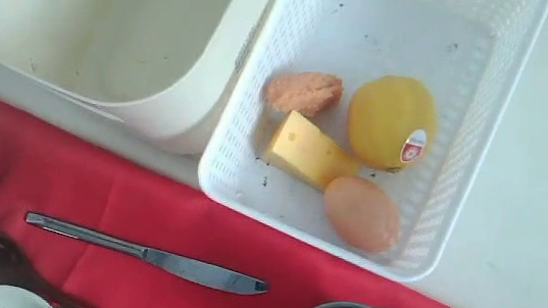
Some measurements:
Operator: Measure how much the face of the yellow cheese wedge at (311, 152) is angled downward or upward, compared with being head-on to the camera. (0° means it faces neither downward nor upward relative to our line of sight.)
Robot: down by 5°
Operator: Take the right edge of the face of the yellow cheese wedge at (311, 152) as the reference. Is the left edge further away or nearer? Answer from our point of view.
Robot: nearer
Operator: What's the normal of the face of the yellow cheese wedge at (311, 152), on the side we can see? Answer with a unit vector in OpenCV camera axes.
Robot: x=0.40, y=0.08, z=-0.91
